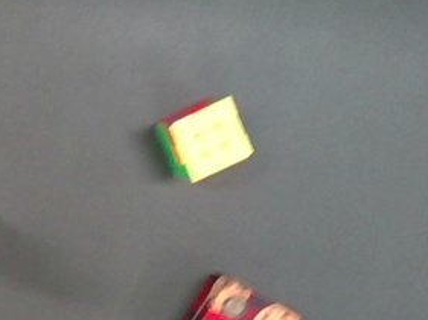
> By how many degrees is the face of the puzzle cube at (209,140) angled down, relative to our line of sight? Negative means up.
3
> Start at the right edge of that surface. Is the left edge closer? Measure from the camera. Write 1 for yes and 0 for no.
1
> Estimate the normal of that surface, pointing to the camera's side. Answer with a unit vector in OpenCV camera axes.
[0.32, 0.08, -0.94]
